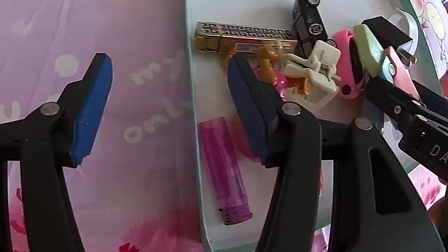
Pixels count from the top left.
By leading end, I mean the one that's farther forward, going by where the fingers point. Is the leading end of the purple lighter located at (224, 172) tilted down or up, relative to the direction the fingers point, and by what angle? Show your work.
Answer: Ends: upper (211, 119); lower (237, 223)
Axis, lower to upper (right, down, forward): x=-0.27, y=-0.96, z=0.04
Fingers: x=-0.19, y=-0.70, z=0.69
Result: Up by 40 degrees.
